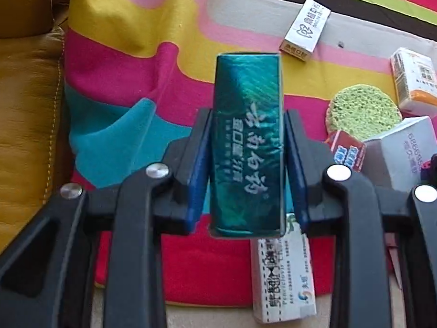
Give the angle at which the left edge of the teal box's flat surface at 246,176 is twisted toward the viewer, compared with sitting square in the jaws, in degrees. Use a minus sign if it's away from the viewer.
-2
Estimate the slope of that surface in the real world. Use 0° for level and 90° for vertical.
27 degrees.
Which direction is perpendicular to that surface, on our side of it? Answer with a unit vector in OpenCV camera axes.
[-0.12, 0.05, -0.99]
